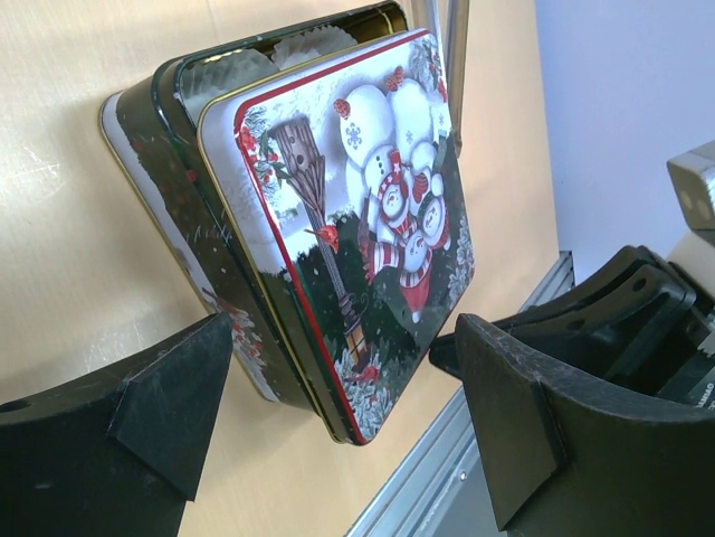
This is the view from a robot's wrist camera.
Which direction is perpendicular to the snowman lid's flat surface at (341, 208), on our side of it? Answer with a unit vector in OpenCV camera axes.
x=0.80, y=0.02, z=-0.60
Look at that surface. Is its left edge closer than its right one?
yes
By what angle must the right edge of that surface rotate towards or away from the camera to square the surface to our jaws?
turn it 54 degrees towards the camera
